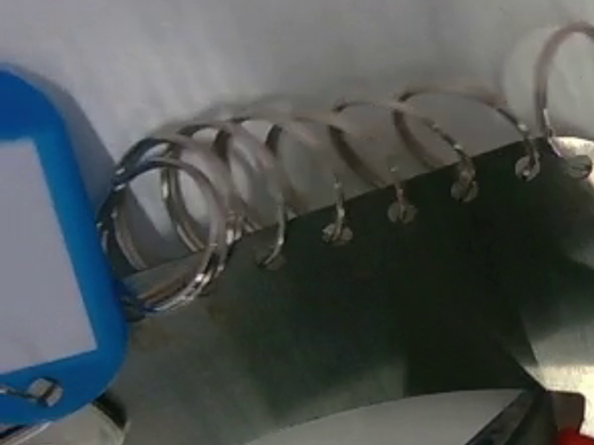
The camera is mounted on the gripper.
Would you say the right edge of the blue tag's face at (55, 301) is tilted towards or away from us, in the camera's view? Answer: Towards.
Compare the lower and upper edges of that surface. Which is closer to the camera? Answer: Upper.
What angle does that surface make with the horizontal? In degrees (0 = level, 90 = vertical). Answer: 11 degrees.
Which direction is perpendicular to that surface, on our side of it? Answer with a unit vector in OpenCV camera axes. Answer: [-0.14, 0.09, -0.99]
